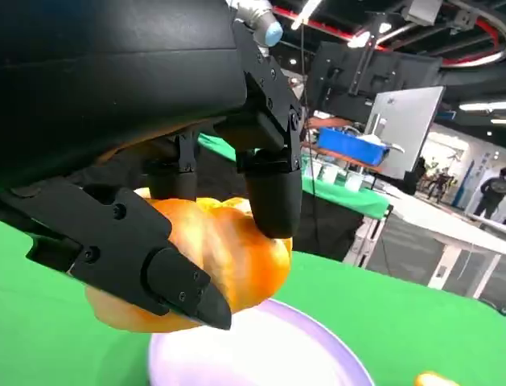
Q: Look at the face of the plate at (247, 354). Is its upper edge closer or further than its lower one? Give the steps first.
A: Normal (right, down, forward): x=0.30, y=-0.92, z=-0.26
Result: further
